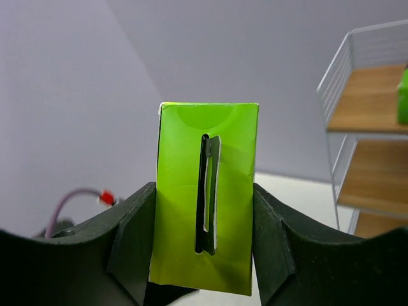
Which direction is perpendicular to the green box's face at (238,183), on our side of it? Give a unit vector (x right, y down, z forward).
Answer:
(-0.17, -0.05, -0.98)
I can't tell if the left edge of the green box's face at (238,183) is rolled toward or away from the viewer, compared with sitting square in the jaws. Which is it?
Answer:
Away
